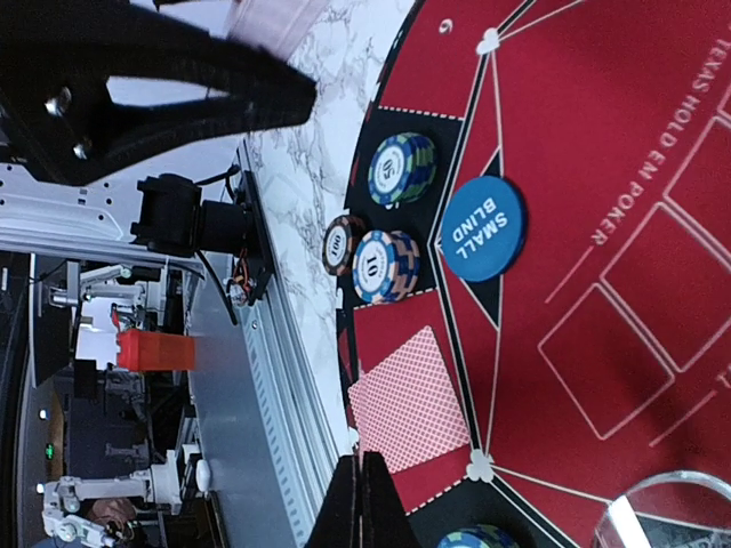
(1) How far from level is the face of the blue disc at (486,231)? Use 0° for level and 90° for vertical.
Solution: 1°
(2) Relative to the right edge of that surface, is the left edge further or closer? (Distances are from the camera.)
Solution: further
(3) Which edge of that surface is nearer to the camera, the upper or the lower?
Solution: lower
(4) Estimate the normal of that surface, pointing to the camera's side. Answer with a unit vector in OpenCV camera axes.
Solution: (-0.82, -0.10, -0.56)
